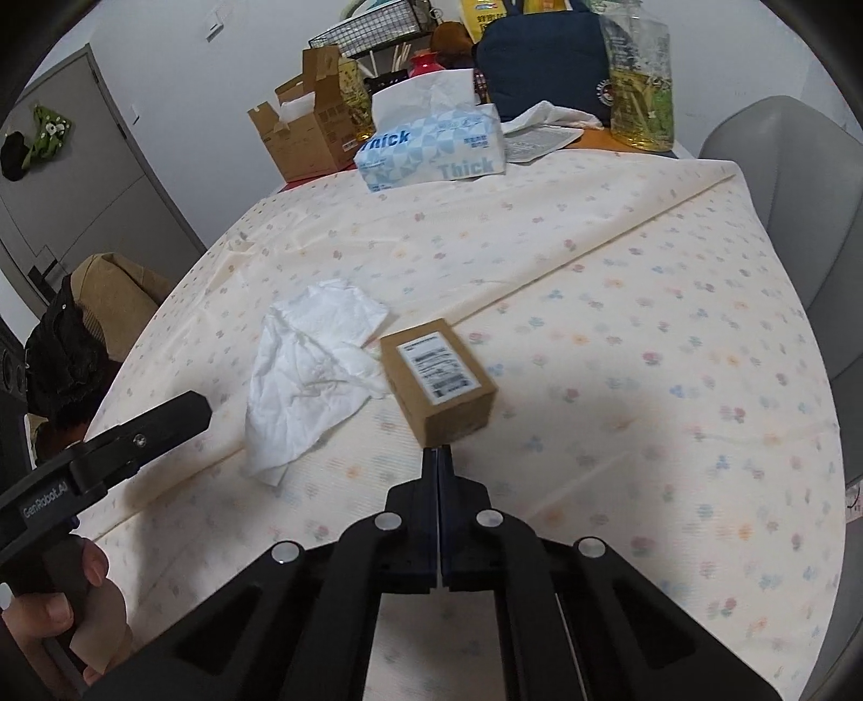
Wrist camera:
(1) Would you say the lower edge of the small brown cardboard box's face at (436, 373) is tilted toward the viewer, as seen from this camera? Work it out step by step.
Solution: Normal (right, down, forward): (-0.05, -0.67, -0.74)
Result: yes
